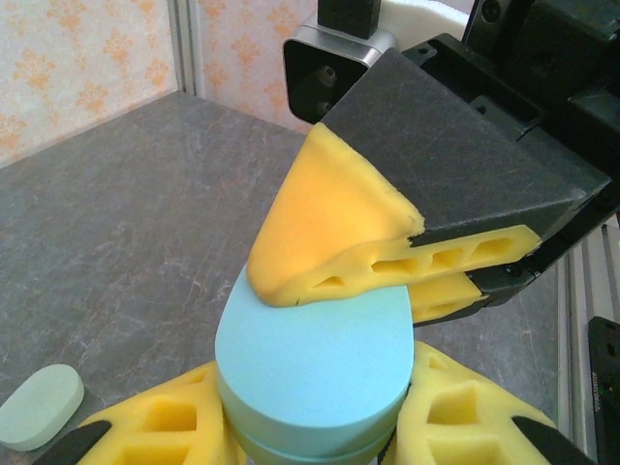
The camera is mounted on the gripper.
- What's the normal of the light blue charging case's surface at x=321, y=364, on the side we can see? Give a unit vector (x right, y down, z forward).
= x=0.02, y=-0.78, z=-0.63
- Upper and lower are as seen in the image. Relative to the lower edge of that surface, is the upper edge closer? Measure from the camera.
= no
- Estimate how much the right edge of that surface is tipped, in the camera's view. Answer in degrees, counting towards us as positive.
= -3
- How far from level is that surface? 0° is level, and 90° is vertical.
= 7 degrees
